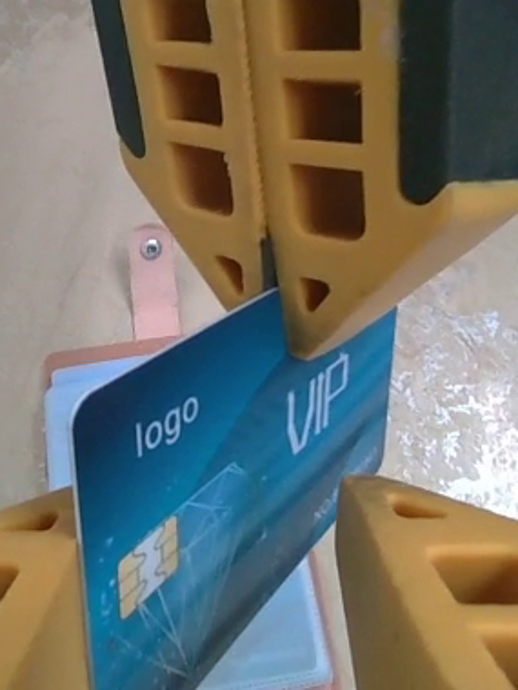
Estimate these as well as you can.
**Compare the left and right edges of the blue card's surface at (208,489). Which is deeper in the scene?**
right

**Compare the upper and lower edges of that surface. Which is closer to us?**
upper

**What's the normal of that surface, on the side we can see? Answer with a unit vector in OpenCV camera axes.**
[0.83, 0.25, -0.50]

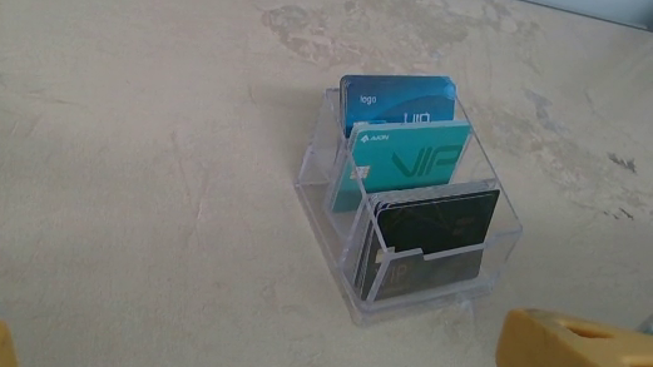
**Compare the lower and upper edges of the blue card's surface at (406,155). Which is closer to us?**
upper

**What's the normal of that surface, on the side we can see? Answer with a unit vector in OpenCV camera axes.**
[0.52, 0.51, -0.69]

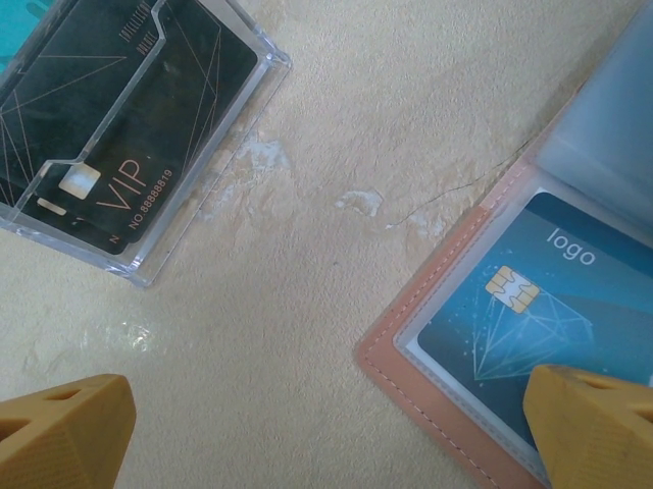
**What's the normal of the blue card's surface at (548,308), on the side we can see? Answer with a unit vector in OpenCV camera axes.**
[-0.41, -0.27, -0.87]

